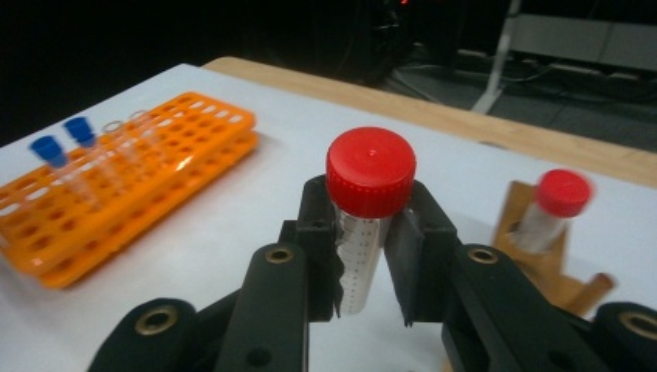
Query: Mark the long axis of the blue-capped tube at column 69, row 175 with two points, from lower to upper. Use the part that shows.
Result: column 97, row 209 and column 39, row 138
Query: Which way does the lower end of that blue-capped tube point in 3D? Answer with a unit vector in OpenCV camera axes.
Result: (-0.07, 0.62, 0.78)
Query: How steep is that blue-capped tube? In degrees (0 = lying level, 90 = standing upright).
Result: 78 degrees
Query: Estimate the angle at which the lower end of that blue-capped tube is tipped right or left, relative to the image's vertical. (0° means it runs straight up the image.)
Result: 40 degrees right
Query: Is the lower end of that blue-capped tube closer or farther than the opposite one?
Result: farther
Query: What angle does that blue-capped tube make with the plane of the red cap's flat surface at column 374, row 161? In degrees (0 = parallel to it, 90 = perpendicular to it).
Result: 88 degrees
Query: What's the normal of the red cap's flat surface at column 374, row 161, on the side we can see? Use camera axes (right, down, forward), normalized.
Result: (0.04, -0.61, -0.79)
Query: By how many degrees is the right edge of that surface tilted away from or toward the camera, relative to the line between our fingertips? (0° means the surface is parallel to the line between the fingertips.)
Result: 2 degrees away
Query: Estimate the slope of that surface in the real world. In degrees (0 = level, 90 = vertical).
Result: 12 degrees
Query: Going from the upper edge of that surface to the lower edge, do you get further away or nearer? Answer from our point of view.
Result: nearer
